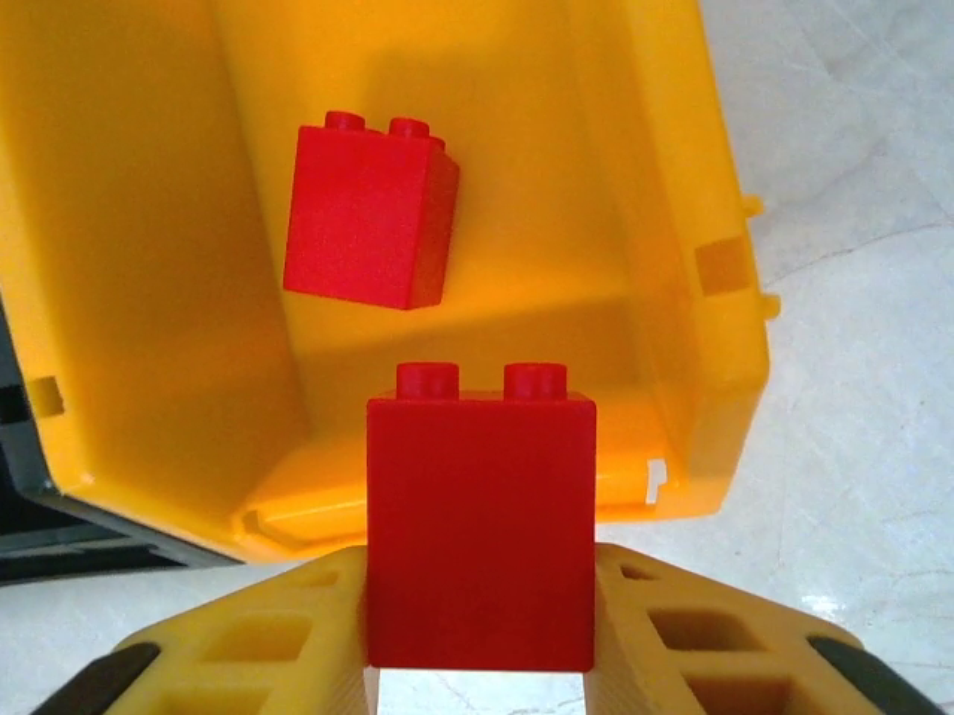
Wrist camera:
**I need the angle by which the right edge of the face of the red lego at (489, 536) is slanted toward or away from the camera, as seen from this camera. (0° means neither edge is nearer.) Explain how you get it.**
Normal (right, down, forward): [-0.03, 0.02, -1.00]
Result: 0 degrees

